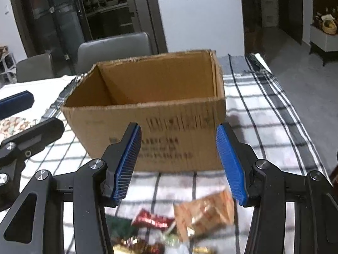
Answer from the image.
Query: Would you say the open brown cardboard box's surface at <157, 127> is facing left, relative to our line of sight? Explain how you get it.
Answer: Normal (right, down, forward): x=-0.11, y=0.72, z=-0.69
Result: Yes
